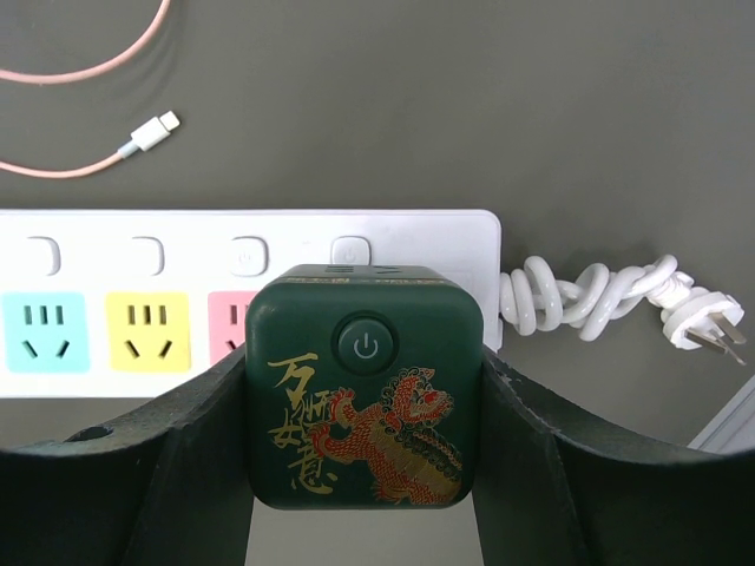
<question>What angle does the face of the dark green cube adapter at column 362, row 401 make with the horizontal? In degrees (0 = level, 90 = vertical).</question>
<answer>4 degrees</answer>
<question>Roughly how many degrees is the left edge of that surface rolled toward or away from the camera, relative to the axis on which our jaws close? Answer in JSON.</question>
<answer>{"direction": "toward", "degrees": 2}</answer>
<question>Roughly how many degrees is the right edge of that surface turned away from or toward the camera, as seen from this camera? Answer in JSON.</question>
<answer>{"direction": "away", "degrees": 1}</answer>
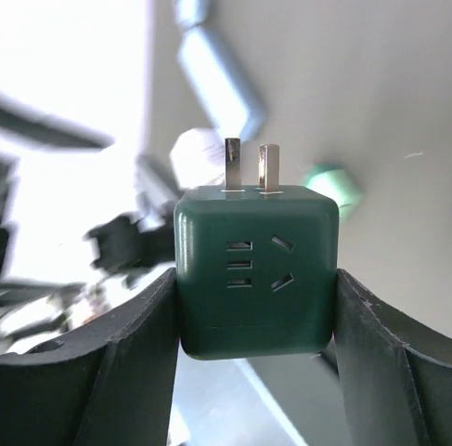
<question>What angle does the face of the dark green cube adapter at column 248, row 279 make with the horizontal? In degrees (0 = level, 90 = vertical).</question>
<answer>59 degrees</answer>
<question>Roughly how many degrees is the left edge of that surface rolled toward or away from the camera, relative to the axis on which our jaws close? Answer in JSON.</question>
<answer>{"direction": "toward", "degrees": 5}</answer>
